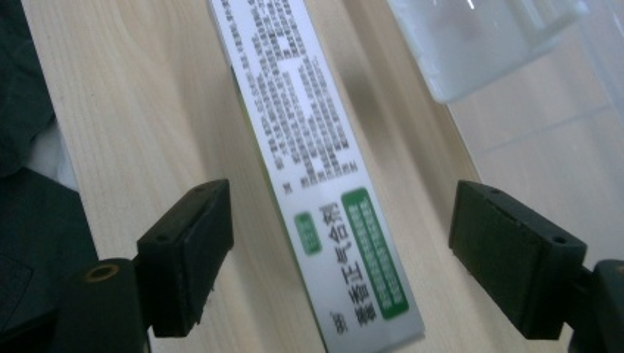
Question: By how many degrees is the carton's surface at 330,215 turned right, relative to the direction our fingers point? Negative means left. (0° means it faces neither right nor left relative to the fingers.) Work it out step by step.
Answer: Normal (right, down, forward): (0.11, -0.12, -0.99)
Fingers: (-0.01, -0.31, 0.95)
Result: 6

